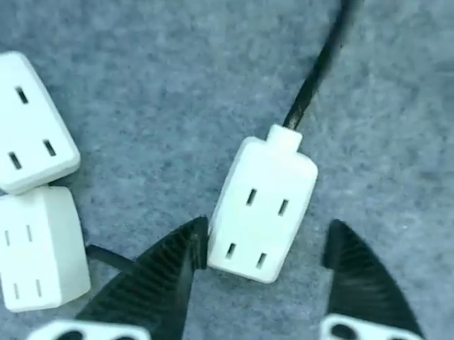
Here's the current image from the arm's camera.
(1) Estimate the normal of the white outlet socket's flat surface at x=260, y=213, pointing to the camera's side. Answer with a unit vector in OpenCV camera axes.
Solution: [-0.13, 0.18, -0.98]
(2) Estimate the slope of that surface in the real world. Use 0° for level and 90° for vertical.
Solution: 4 degrees
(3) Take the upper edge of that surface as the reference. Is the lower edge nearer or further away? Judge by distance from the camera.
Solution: further away
